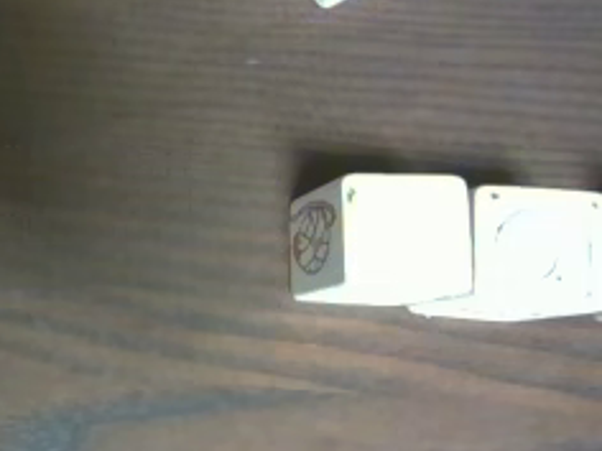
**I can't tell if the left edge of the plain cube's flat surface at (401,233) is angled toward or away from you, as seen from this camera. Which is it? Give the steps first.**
Normal (right, down, forward): x=0.41, y=-0.17, z=-0.89
Result: toward me

